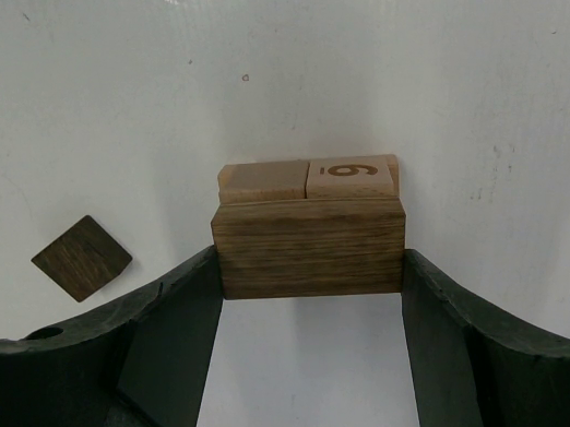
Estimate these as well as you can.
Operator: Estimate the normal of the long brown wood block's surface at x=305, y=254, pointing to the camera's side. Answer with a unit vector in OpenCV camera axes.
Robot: (-0.09, 0.38, -0.92)
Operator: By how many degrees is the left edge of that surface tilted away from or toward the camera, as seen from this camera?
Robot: 3 degrees away from the camera
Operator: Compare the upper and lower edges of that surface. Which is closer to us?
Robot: The upper edge
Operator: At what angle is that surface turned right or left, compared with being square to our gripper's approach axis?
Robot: 1 degree right
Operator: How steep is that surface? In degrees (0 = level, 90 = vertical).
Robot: 4 degrees
